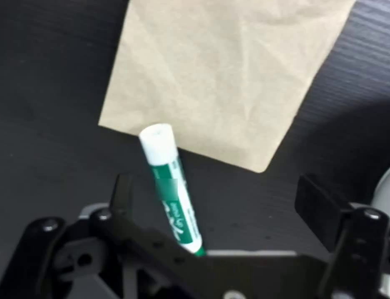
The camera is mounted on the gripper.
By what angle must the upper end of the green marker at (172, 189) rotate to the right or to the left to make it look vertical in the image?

turn it right by 17°

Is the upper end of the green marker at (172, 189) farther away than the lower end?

no

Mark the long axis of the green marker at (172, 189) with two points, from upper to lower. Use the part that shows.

(153, 125) and (194, 257)

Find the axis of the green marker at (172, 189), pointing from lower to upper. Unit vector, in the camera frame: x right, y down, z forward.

(-0.21, -0.86, -0.46)

